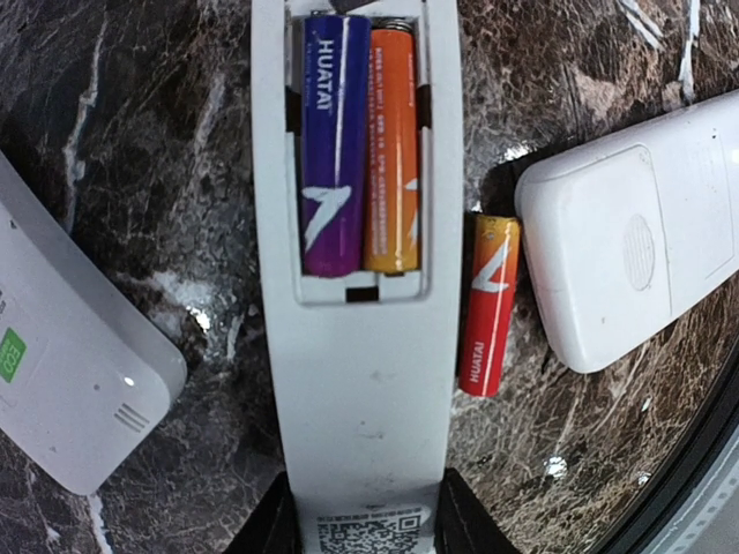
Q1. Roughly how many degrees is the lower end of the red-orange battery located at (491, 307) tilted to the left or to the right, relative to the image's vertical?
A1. To the left by 7°.

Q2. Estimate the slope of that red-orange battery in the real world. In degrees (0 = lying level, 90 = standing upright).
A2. 1°.

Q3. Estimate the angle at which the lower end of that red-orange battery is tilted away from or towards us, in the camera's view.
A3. Away from us by 18°.

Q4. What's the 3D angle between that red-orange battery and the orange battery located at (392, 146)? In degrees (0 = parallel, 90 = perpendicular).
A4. 1°.

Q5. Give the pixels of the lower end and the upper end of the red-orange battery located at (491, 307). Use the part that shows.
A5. (477, 395) and (500, 217)

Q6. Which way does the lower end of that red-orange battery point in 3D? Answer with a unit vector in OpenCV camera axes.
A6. [-0.03, 0.97, 0.25]

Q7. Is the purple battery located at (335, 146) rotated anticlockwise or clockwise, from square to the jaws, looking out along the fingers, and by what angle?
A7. Clockwise by 2°.

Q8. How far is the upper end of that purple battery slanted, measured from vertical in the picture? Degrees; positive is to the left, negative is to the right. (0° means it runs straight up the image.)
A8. -1

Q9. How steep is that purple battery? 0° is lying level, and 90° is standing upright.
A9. 4°.

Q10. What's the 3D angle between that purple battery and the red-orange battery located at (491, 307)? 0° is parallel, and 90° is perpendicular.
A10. 3°.

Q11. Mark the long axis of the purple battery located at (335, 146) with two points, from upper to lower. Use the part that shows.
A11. (337, 15) and (334, 277)

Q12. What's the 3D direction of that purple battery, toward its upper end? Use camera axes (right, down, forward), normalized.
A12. [0.03, -0.95, -0.30]

